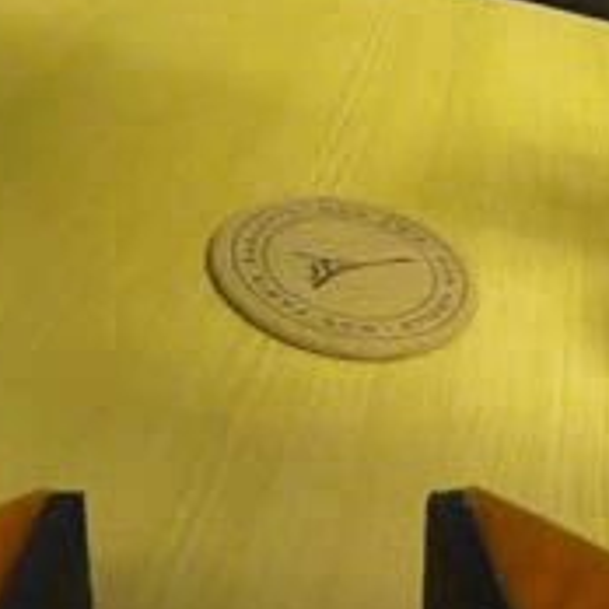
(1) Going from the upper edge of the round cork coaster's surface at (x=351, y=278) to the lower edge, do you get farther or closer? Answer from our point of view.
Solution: closer
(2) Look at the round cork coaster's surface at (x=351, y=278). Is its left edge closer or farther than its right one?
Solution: closer
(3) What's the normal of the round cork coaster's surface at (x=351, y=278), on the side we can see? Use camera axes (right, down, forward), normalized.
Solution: [0.21, -0.75, -0.63]
